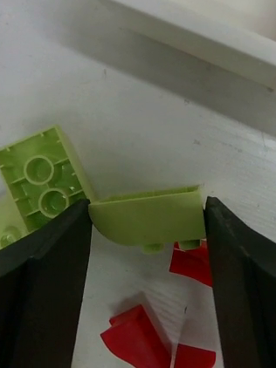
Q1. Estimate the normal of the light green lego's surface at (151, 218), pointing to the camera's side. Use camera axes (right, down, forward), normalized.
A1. (-0.18, 0.32, -0.93)

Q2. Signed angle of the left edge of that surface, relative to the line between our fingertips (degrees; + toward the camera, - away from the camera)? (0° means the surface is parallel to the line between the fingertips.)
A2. -7

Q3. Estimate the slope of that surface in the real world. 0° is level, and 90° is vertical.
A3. 14 degrees.

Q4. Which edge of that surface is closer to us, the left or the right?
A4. The right edge.

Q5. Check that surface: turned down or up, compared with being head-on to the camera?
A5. Down.

